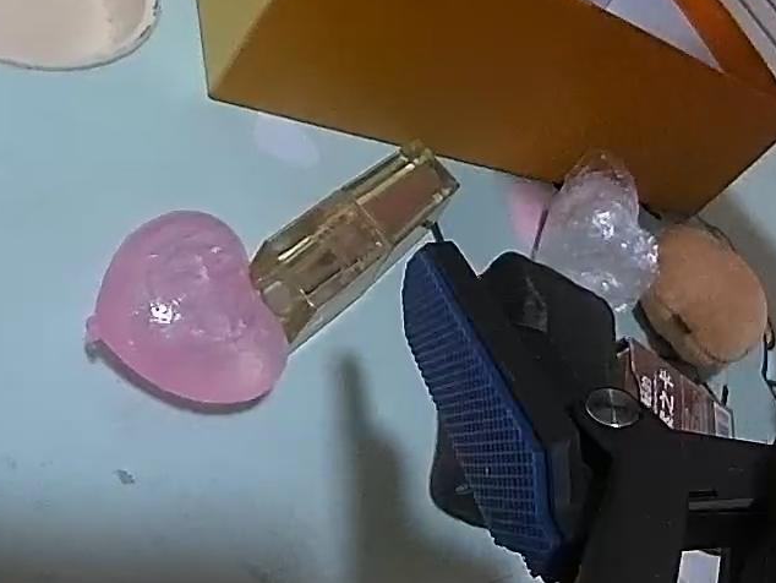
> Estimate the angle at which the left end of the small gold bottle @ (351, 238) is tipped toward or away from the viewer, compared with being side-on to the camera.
toward by 44°
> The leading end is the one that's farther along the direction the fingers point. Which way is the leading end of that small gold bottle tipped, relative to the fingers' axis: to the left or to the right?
right
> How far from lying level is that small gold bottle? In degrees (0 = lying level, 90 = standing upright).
8°
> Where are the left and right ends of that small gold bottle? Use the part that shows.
(262, 315) and (436, 158)
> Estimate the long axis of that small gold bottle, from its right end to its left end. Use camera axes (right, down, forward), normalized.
[-0.51, 0.54, -0.67]
